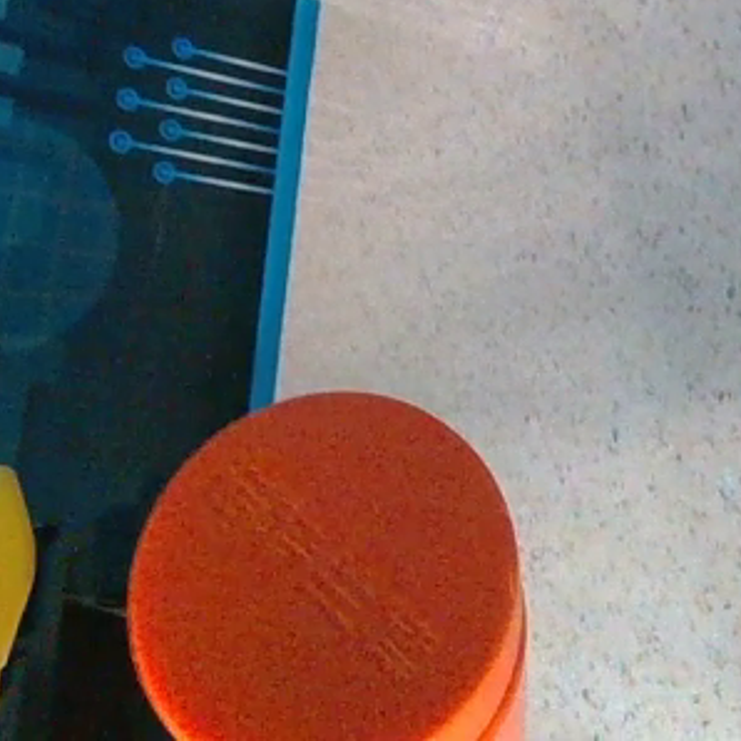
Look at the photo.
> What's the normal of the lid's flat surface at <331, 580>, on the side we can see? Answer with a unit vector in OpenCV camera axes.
x=-0.06, y=-0.47, z=-0.88
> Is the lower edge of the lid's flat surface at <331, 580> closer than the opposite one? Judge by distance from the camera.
Yes
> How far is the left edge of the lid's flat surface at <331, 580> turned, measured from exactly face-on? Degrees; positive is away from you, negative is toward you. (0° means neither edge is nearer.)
5
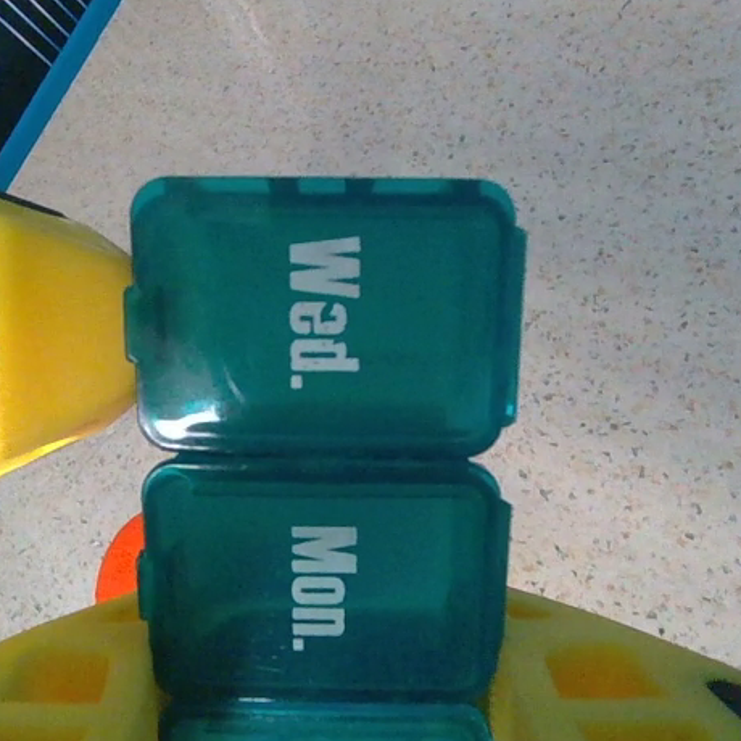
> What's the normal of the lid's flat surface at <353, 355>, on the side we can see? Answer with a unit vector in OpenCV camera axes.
x=0.09, y=0.12, z=-0.99
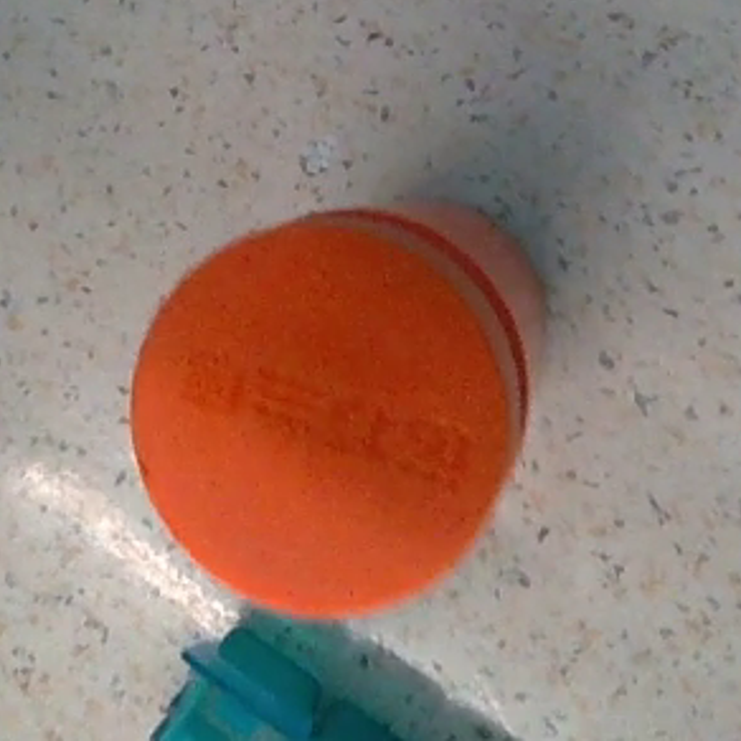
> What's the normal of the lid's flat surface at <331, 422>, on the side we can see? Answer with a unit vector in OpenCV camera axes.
x=-0.21, y=0.14, z=-0.97
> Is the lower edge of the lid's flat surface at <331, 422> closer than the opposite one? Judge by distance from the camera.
No
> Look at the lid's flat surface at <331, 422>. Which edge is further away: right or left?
Left
